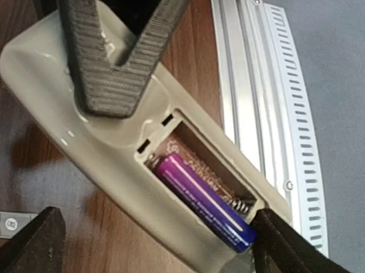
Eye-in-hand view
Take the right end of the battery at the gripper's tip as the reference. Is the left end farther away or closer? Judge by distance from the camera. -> closer
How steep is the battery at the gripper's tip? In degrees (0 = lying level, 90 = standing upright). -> 8 deg
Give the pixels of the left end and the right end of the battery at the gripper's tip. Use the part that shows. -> (161,159) and (250,245)
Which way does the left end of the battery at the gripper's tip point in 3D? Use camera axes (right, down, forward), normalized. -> x=-0.69, y=-0.72, z=-0.11
